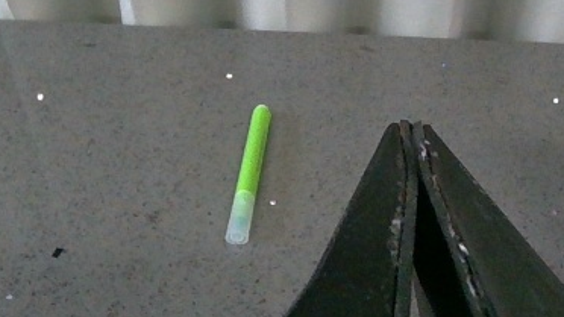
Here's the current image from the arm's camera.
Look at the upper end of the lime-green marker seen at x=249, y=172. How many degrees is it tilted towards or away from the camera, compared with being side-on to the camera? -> 44 deg away.
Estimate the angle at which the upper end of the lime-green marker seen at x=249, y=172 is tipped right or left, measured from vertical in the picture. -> 11 deg right.
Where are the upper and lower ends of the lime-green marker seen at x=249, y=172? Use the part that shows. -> x=263, y=105 and x=235, y=244
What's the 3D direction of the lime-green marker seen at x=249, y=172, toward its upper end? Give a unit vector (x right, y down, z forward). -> [0.10, -0.70, 0.70]
